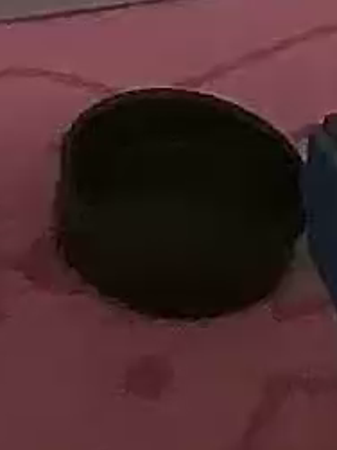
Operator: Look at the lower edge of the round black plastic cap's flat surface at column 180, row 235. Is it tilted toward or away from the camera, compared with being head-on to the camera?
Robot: Toward
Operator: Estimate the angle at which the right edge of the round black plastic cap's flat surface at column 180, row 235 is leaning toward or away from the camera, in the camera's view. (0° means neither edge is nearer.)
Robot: 5° away
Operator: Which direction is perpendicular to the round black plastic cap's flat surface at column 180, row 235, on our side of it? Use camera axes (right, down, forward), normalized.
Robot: (0.07, -0.32, -0.94)
